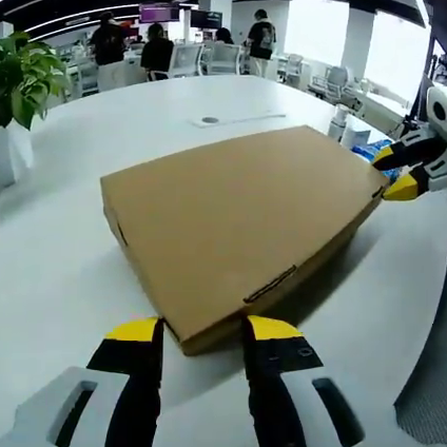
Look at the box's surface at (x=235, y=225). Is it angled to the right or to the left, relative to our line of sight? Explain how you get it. Normal (right, down, forward): (0.09, -0.66, -0.75)
Result: Right
